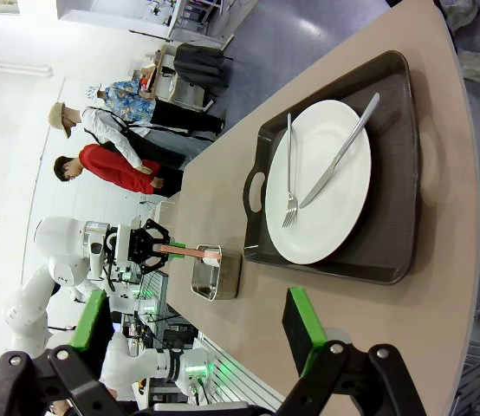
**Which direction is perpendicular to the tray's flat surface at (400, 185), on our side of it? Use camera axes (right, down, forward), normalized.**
(-0.85, -0.17, -0.49)

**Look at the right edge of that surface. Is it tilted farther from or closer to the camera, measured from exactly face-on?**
Closer

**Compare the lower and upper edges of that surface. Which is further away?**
The upper edge

